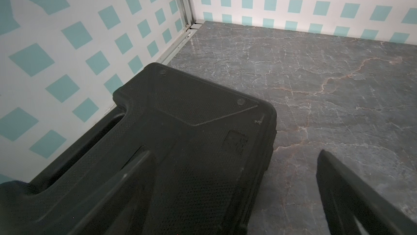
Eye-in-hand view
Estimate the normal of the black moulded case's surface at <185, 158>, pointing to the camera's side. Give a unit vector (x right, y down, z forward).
(-0.16, -0.58, -0.80)
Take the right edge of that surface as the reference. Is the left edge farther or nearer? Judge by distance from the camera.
farther
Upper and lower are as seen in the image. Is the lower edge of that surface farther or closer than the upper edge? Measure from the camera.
closer
